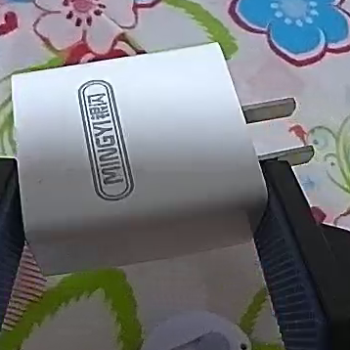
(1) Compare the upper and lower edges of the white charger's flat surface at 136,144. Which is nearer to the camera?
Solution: the lower edge
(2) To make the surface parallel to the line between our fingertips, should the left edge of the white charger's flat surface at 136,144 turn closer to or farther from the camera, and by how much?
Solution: turn it 3 deg closer to the camera
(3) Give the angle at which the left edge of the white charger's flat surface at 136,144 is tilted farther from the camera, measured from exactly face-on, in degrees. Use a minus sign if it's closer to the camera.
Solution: 3
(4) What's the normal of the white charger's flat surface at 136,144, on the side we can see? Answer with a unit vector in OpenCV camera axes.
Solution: x=0.00, y=-0.41, z=-0.91
